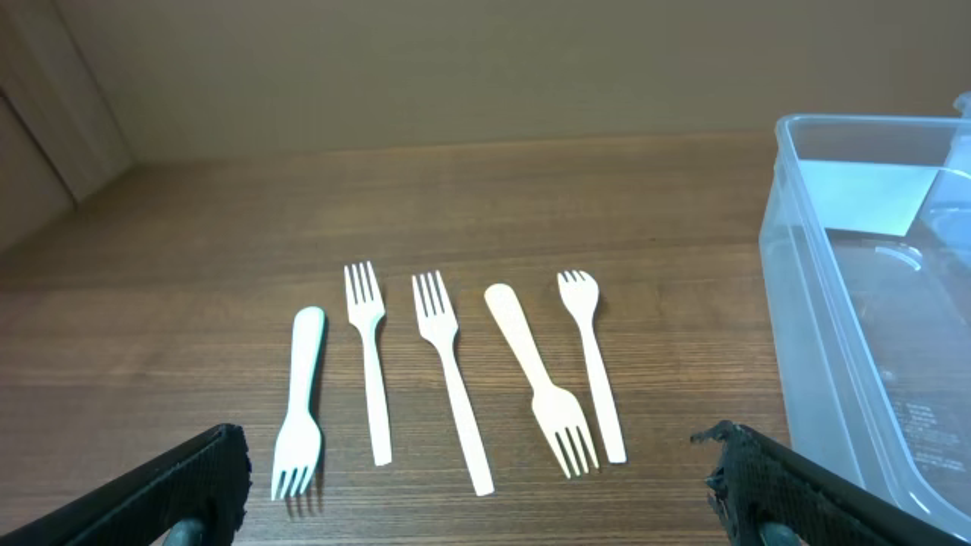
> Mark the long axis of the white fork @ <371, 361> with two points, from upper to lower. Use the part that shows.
<359, 263> and <383, 464>
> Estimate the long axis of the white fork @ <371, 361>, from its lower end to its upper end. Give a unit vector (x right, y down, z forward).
(-0.26, -0.59, 0.76)
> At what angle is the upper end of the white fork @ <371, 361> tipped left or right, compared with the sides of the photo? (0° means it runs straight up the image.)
7 degrees left
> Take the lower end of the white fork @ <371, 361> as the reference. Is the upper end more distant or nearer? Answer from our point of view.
more distant
